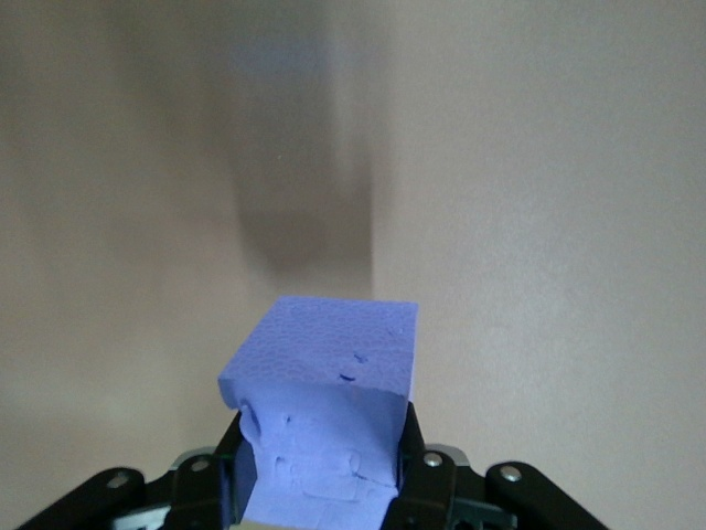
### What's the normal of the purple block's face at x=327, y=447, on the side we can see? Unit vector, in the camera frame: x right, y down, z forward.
x=-0.15, y=0.27, z=-0.95

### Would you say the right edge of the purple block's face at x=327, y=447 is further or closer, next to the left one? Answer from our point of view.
closer

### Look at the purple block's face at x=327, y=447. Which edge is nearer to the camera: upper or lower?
upper

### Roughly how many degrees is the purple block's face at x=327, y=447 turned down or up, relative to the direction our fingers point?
9° down

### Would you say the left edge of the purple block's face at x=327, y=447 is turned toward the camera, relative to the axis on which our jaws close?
nope

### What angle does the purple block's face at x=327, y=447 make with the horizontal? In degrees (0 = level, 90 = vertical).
2°

